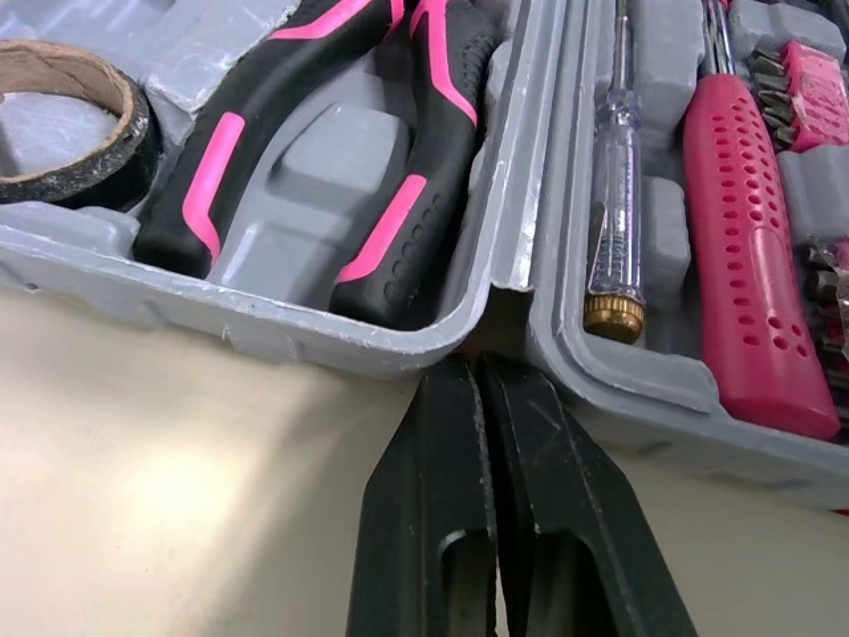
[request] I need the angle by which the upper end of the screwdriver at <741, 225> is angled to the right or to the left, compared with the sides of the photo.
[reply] left by 9°
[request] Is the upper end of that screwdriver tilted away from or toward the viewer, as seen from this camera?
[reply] away
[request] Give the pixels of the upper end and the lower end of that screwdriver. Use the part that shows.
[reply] <704, 0> and <774, 439>
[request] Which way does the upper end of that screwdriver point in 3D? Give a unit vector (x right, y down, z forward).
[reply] (0.20, -0.83, 0.52)
